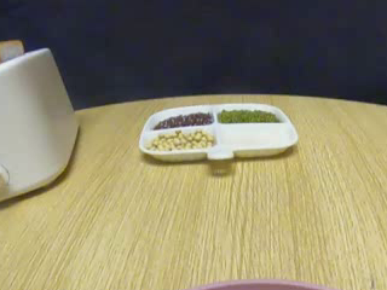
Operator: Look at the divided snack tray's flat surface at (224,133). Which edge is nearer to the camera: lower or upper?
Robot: The lower edge.
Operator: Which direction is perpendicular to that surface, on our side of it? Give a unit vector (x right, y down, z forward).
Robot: [-0.13, -0.91, -0.39]
